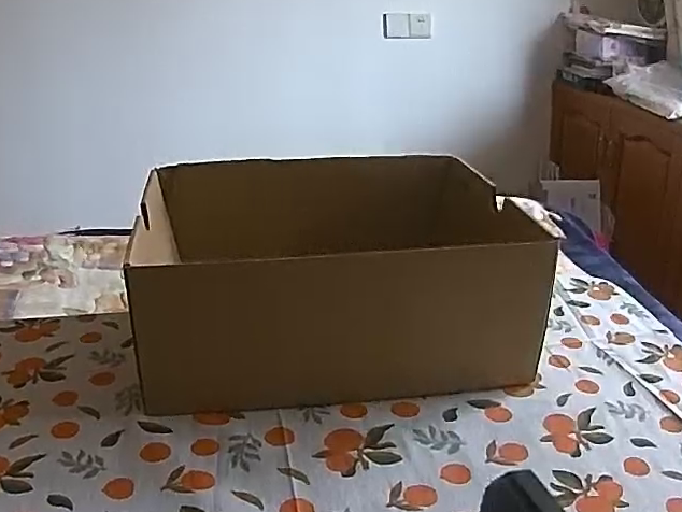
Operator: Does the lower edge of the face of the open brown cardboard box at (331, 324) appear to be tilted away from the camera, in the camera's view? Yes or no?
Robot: yes
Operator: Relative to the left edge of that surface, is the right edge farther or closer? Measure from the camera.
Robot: farther
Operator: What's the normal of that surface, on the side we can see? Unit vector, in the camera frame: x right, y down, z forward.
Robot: x=0.19, y=0.43, z=-0.88
